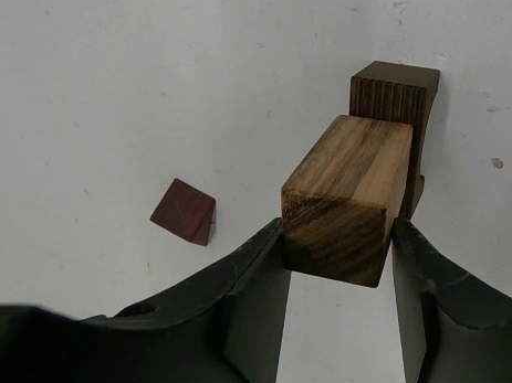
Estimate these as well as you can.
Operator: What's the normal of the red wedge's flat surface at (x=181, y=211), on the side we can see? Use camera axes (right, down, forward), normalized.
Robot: (-0.28, -0.16, -0.95)
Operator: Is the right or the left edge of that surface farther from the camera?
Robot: left
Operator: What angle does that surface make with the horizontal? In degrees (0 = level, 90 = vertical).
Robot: 41 degrees
